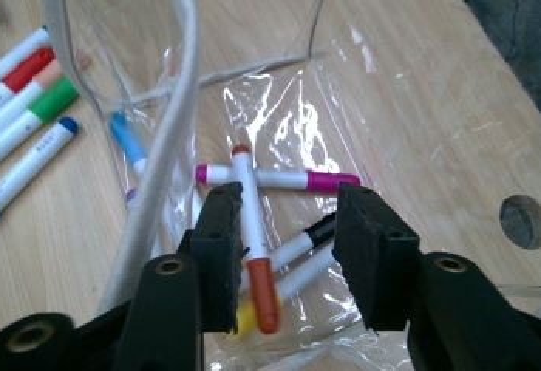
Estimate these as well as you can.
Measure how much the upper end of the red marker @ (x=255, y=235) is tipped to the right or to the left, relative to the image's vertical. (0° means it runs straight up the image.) To the left by 8°.
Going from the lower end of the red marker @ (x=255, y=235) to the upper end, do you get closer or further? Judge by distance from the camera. Further.
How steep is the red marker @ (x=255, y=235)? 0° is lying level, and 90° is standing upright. 10°.
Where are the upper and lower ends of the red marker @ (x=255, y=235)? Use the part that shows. (x=242, y=145) and (x=270, y=333)
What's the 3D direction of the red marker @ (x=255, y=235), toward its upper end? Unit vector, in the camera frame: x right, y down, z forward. (-0.16, -0.90, 0.41)
